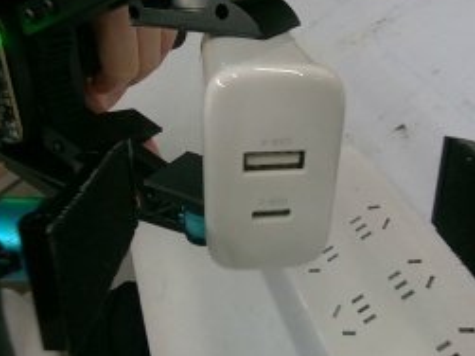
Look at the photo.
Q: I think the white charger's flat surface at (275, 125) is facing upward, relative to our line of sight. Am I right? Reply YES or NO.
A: NO
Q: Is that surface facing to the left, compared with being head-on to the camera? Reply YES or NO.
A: NO
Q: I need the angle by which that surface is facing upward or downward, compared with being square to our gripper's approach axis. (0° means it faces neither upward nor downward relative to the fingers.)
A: 4 deg downward
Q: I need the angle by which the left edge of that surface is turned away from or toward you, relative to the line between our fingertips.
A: 6 deg toward me
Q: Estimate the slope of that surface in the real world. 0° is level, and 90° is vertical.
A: 67 deg
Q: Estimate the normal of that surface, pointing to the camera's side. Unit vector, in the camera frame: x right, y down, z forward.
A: (0.11, 0.46, -0.88)
